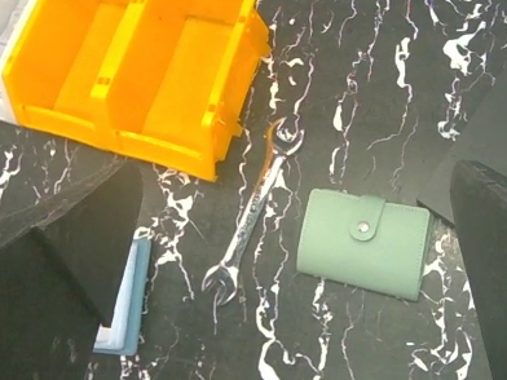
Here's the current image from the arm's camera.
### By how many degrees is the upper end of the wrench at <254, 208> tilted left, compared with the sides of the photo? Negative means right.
-24

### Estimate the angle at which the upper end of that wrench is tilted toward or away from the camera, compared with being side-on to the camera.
2 deg away

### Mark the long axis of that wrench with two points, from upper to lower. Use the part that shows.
<294, 117> and <211, 305>

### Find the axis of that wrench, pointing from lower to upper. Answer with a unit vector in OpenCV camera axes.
x=0.40, y=-0.91, z=0.07

